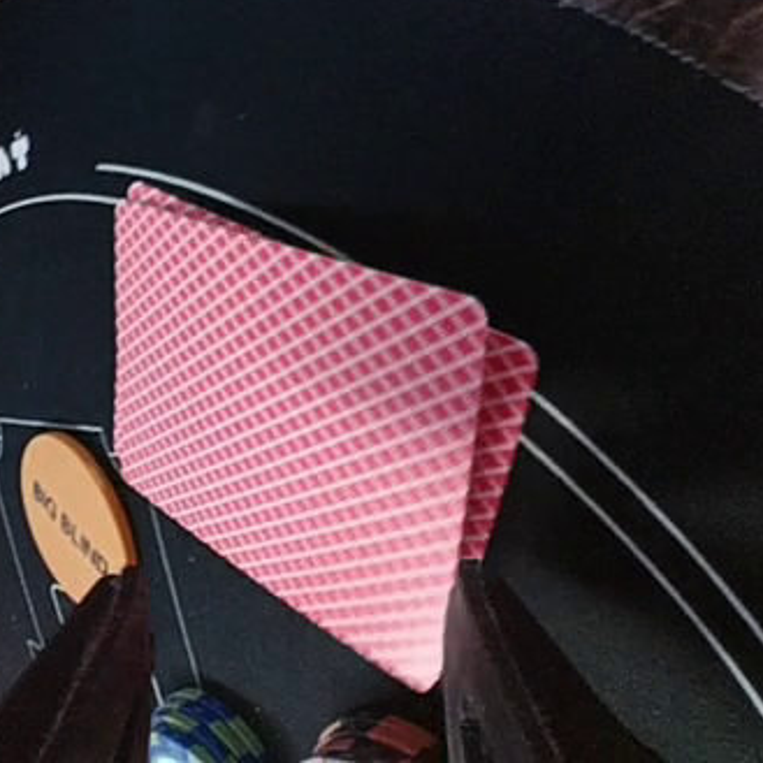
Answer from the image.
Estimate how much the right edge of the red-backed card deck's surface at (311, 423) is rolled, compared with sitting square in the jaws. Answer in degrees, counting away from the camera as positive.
-43
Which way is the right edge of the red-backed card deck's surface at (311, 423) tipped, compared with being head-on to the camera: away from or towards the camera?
Towards the camera.
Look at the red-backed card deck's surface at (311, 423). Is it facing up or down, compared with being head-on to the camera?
Down.
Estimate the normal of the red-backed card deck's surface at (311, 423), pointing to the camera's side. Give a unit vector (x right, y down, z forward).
x=-0.61, y=0.25, z=-0.75
